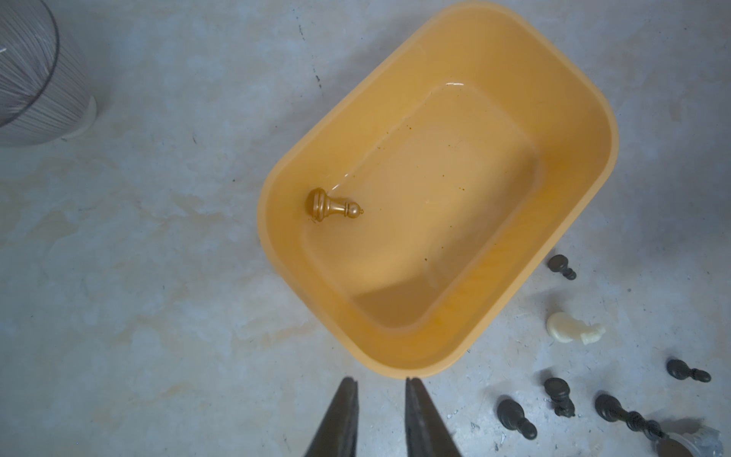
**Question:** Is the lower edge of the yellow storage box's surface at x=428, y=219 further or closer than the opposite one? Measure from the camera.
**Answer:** Closer.

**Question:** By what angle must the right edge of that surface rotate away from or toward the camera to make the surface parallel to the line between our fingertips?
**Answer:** Turn it toward the camera by 3 degrees.

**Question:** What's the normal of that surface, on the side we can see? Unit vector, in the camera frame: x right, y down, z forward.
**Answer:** (0.02, -0.18, -0.98)

